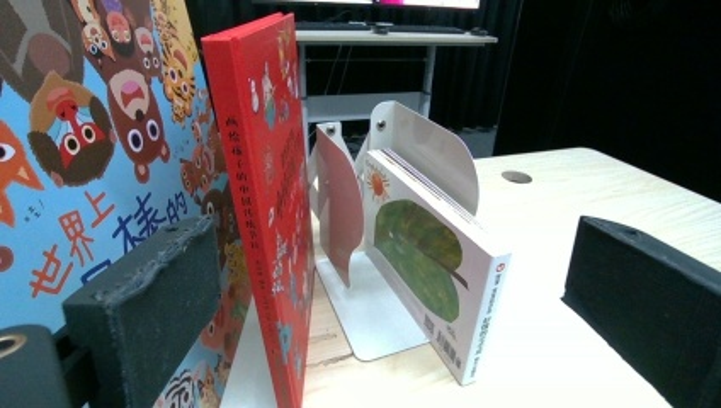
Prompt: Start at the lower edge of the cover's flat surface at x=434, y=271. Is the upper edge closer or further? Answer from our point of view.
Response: closer

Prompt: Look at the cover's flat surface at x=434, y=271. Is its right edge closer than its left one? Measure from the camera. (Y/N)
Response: Y

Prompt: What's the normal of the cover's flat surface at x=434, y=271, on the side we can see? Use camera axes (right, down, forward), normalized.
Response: (-0.91, 0.21, -0.36)

